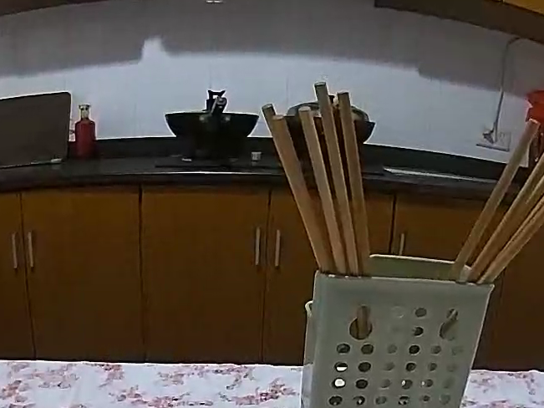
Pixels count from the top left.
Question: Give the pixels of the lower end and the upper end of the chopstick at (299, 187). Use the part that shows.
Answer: (327, 271) and (269, 104)

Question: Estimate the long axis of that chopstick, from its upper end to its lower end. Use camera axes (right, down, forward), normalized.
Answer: [0.32, 0.84, 0.43]

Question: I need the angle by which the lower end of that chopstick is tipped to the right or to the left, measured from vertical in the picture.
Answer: 19 deg to the right

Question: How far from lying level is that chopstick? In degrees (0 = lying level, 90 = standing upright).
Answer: 61 deg

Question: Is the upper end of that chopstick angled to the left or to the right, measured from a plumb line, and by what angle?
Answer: 22 deg to the left

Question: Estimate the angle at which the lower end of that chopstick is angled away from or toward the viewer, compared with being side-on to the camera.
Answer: 26 deg away from the viewer

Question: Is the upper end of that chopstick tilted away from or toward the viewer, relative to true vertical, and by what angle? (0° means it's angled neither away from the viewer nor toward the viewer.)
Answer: 22 deg toward the viewer

